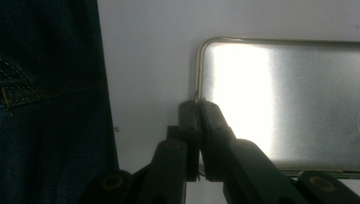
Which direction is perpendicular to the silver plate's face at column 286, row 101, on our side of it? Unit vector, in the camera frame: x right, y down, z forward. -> [0.04, 0.22, -0.97]
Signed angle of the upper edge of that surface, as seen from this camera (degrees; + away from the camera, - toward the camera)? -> -15
